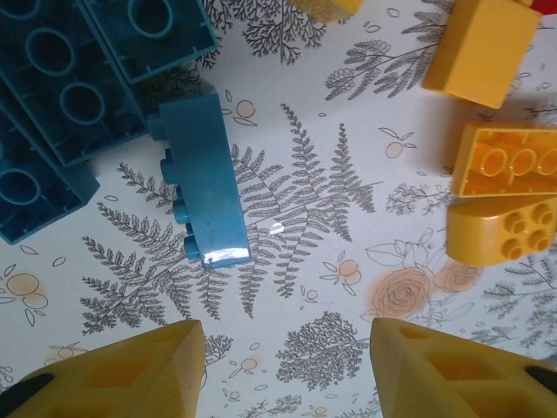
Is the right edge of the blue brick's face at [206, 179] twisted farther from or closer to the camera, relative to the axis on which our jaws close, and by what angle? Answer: Farther by 11°
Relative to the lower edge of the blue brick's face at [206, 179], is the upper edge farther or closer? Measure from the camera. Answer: Closer
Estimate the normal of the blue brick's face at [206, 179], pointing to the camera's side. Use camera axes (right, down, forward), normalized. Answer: [0.18, 0.40, -0.90]
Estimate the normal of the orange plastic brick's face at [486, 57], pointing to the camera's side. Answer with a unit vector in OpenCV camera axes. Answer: [0.18, 0.39, -0.90]
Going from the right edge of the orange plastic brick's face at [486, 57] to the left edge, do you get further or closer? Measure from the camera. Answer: Closer
